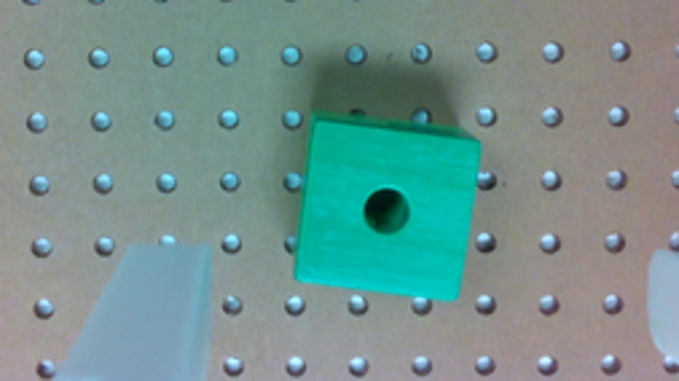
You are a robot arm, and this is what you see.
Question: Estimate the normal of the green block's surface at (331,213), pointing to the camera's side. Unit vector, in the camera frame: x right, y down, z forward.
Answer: (0.09, 0.25, -0.96)

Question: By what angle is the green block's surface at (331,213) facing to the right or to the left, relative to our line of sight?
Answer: To the right by 5 degrees.

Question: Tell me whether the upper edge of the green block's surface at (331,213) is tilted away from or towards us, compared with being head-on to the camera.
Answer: Towards us.

